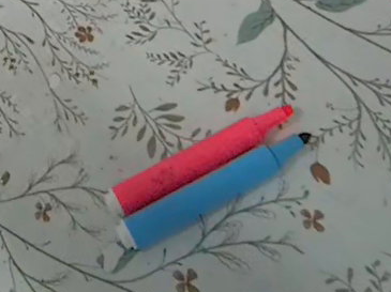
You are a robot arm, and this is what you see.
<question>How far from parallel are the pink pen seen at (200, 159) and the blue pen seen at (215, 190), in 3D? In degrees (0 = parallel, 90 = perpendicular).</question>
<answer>1°</answer>
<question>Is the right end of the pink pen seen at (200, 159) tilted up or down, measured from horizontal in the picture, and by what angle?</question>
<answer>up by 28°</answer>
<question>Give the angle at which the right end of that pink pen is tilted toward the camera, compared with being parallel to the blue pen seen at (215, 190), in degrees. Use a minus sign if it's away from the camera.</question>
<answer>-1</answer>
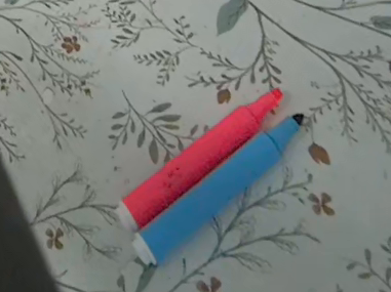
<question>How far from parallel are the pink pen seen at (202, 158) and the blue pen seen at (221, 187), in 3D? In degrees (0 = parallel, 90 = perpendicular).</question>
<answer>1°</answer>
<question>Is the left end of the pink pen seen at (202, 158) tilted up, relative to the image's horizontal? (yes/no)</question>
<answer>no</answer>
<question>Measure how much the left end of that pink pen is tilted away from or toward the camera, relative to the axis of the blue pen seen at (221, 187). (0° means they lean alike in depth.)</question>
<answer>0°</answer>
